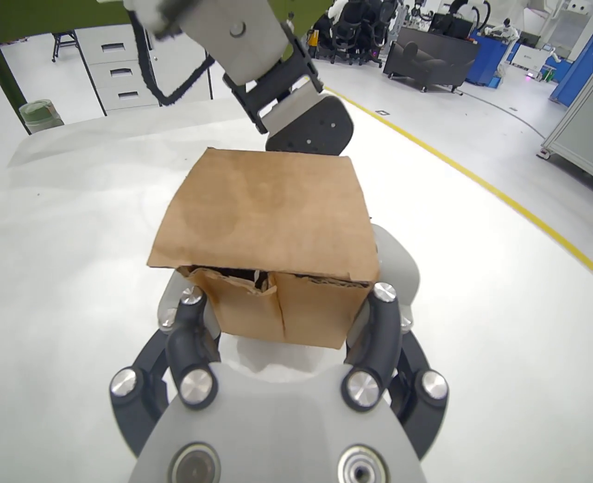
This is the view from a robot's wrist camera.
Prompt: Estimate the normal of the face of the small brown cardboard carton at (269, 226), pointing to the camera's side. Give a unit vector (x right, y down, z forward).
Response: [0.03, -0.58, -0.81]

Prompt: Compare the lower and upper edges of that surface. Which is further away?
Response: the upper edge

